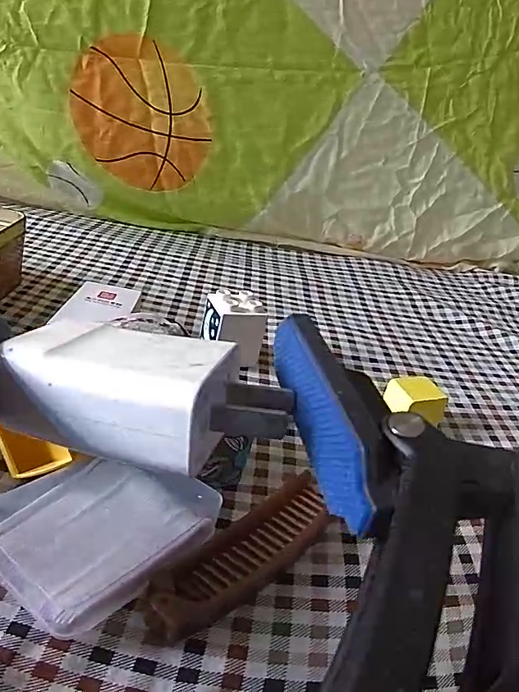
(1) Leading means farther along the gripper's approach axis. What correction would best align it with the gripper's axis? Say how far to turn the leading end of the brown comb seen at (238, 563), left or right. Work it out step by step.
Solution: Ends: right (326, 488); left (143, 629)
Axis, left to right (right, down, forward): (0.57, -0.25, 0.79)
Fingers: (-0.22, -0.53, 0.82)
Result: turn it 49 deg left
